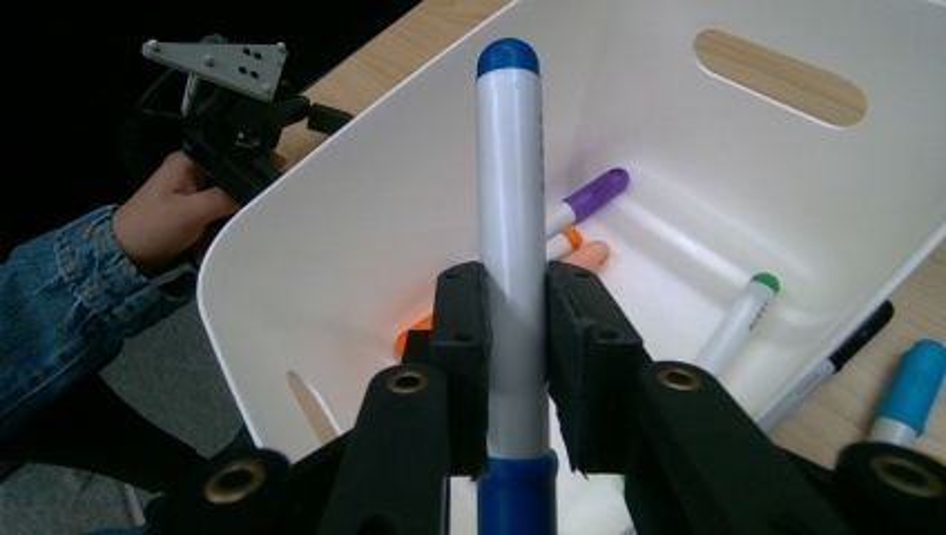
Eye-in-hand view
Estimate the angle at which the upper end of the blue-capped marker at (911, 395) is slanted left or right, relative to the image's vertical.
23° right
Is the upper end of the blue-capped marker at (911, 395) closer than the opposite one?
No
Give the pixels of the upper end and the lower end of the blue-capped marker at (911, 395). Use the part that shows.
(934, 341) and (888, 448)
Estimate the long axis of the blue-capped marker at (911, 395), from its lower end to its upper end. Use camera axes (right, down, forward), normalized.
[0.58, -0.78, 0.25]
